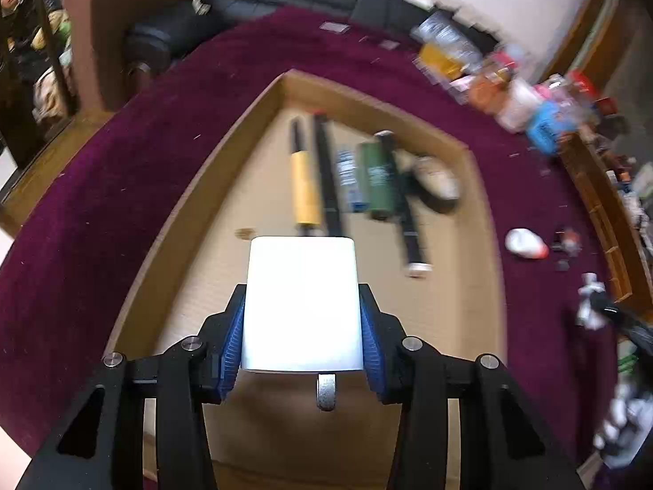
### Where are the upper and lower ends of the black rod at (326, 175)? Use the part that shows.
(318, 112) and (334, 238)

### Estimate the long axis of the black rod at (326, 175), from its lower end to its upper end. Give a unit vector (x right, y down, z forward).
[-0.08, -0.90, 0.43]

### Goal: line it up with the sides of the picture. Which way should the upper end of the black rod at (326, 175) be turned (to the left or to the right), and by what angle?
turn it 7° to the right

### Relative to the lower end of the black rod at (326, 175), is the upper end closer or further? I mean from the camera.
further

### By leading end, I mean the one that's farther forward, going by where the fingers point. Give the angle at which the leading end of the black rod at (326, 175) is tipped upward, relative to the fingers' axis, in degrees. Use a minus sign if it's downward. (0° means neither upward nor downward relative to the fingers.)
44

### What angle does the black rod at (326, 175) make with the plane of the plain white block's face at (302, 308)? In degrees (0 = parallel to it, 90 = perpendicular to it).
3°

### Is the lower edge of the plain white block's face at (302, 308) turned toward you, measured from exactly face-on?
yes

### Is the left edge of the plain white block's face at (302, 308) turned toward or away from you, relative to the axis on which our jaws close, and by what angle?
1° toward me

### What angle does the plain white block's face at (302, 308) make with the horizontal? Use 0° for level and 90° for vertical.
12°

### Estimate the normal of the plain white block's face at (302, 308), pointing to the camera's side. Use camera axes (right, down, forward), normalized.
[0.11, -0.48, -0.87]

